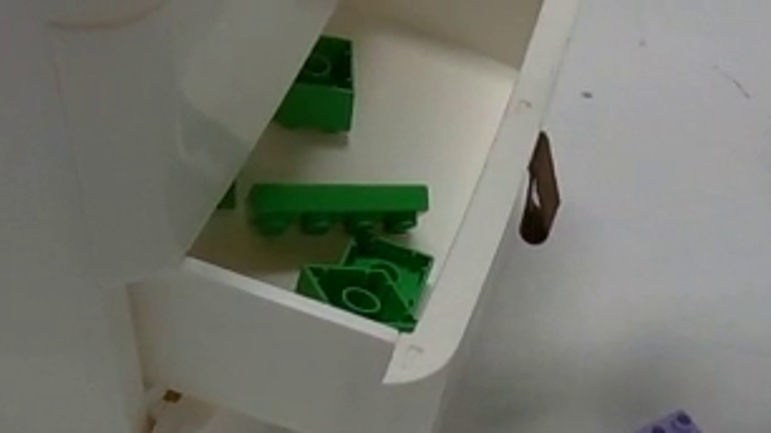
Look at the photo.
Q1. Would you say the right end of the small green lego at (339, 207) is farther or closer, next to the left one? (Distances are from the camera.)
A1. Farther

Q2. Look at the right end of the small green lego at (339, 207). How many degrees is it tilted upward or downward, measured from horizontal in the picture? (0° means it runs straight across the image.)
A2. 2° down

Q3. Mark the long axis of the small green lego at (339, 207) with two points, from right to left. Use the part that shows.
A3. (427, 210) and (249, 204)

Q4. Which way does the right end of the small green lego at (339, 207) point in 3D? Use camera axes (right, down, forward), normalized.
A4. [0.98, 0.00, 0.19]

